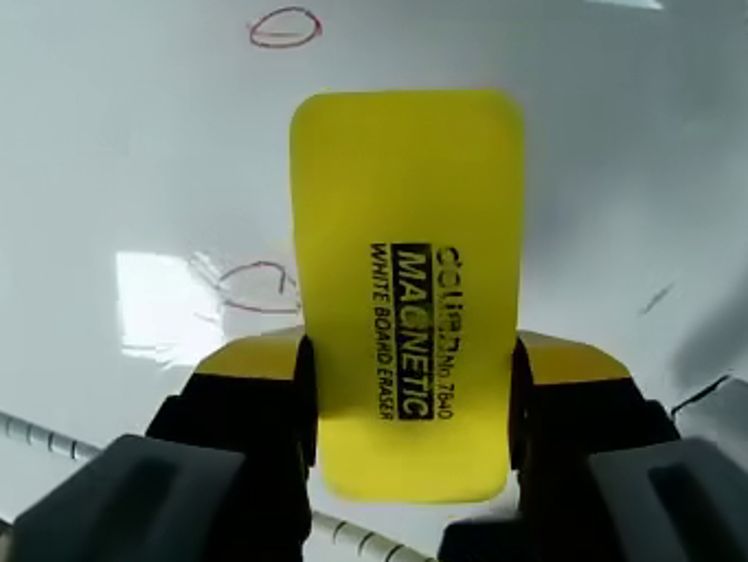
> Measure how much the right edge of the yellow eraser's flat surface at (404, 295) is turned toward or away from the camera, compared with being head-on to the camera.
1 deg toward the camera
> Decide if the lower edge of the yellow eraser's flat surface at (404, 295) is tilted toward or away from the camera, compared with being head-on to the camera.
away from the camera
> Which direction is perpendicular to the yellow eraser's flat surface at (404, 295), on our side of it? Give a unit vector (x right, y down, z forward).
[-0.09, 0.29, -0.95]
